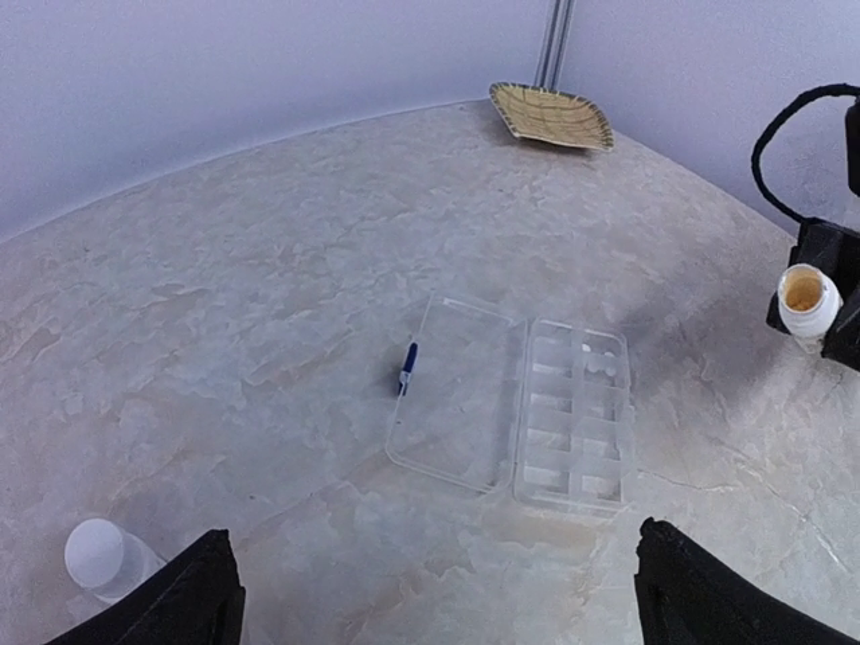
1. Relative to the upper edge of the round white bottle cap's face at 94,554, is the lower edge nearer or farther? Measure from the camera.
nearer
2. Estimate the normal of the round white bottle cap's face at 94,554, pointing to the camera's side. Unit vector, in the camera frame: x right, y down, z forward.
(0.10, -0.67, -0.74)
